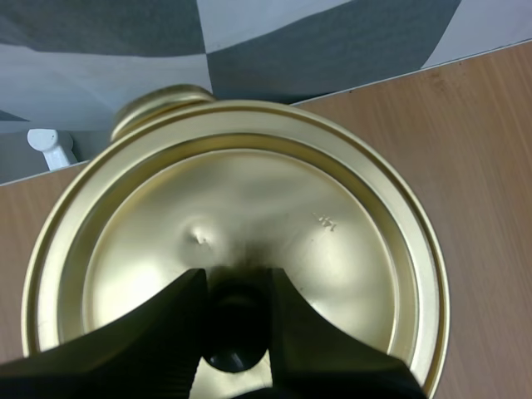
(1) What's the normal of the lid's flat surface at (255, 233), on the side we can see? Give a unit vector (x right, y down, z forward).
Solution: (0.02, -0.04, -1.00)
